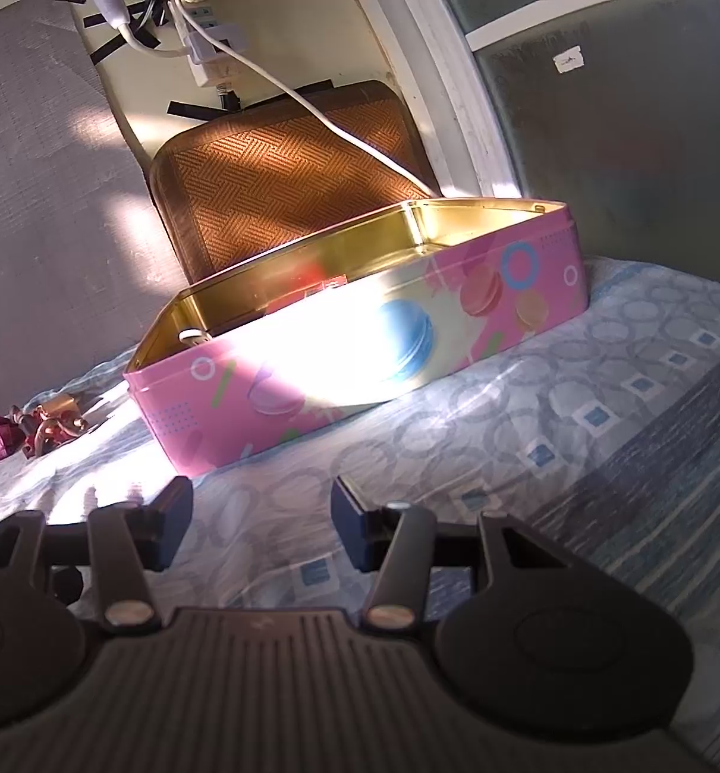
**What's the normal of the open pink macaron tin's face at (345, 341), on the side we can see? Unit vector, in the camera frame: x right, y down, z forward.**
x=0.26, y=0.36, z=-0.90

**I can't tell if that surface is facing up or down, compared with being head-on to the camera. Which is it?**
down

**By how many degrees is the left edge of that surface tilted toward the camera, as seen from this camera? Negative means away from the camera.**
14

